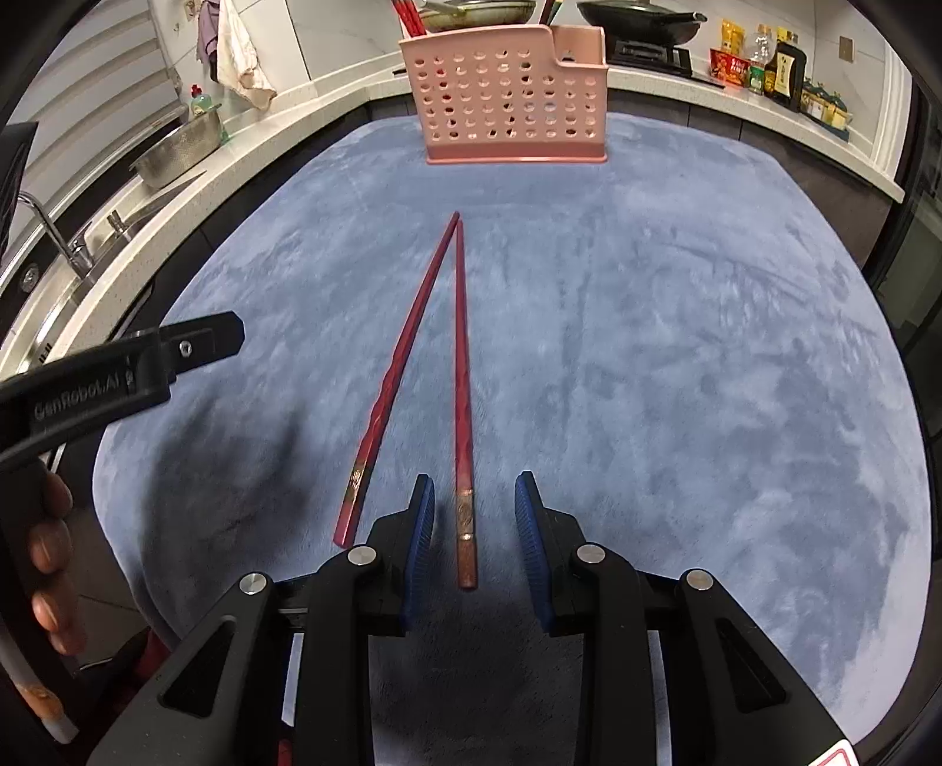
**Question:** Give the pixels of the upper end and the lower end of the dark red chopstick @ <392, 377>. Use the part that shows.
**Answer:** <457, 212> and <341, 546>

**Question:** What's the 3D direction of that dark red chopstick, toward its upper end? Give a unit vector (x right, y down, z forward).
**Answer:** (0.19, -0.84, 0.52)

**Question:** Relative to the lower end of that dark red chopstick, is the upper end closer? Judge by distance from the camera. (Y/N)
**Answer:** N

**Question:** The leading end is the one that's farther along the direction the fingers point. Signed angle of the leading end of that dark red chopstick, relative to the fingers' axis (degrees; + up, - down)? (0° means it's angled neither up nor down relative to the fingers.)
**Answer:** 45

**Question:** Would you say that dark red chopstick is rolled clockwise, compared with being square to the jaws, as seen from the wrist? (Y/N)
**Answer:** Y

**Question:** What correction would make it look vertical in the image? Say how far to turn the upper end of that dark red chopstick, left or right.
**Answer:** turn it left by 19°

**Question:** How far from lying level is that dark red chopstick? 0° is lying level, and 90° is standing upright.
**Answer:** 0°

